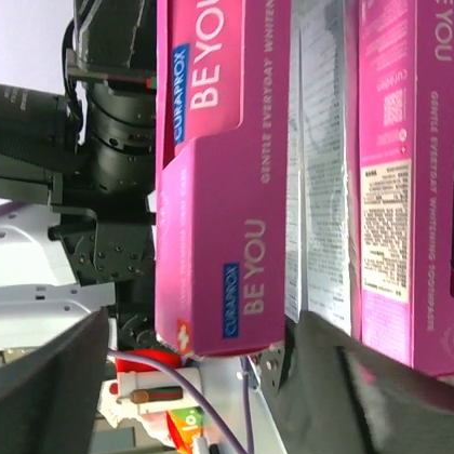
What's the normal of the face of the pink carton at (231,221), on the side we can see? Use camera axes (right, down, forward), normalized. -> [0.29, 0.00, -0.96]
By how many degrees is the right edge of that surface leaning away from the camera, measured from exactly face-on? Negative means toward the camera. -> 17
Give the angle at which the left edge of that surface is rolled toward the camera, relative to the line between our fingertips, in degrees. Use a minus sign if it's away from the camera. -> 14
